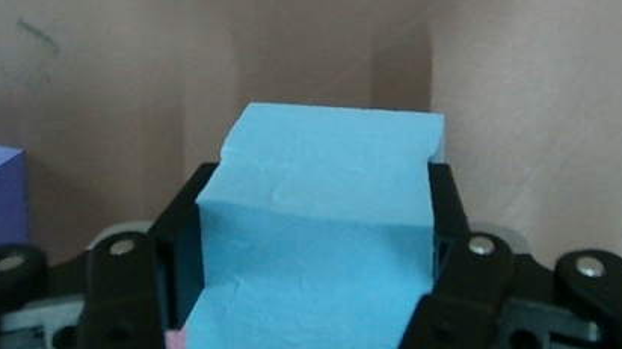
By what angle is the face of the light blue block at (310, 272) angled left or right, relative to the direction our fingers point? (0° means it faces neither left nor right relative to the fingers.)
left by 10°
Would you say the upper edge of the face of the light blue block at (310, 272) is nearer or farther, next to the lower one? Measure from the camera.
nearer
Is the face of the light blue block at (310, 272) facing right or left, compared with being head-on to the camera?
left
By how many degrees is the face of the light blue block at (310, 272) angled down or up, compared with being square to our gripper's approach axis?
down by 2°
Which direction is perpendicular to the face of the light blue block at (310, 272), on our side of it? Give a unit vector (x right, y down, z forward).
x=-0.25, y=0.41, z=-0.88
